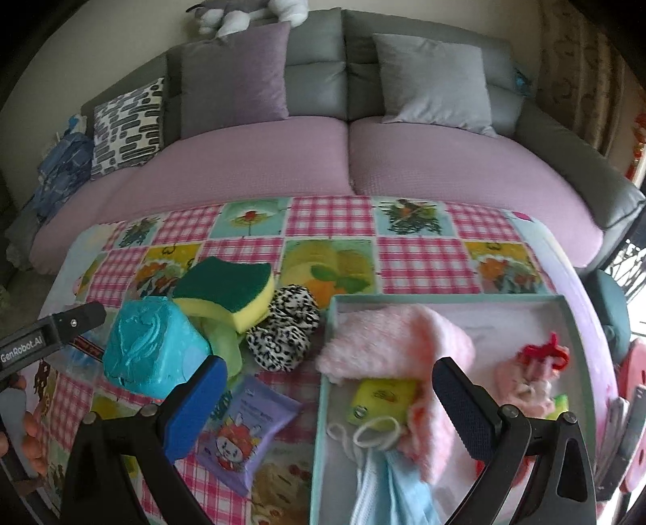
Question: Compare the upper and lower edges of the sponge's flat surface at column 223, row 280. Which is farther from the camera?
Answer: upper

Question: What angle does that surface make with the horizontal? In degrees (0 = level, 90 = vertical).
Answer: 16 degrees

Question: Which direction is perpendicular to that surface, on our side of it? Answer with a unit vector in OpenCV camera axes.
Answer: (-0.03, -0.83, -0.56)

